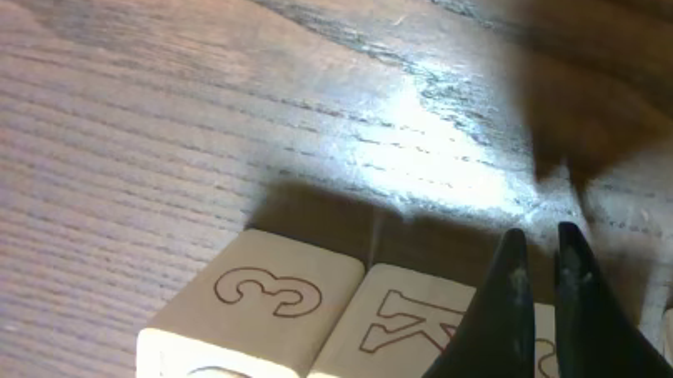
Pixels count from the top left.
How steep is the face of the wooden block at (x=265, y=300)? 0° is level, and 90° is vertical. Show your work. Normal (right, down, forward): [0.04, -0.84, -0.54]
Up: [-0.40, 0.46, -0.79]
Result: 89°
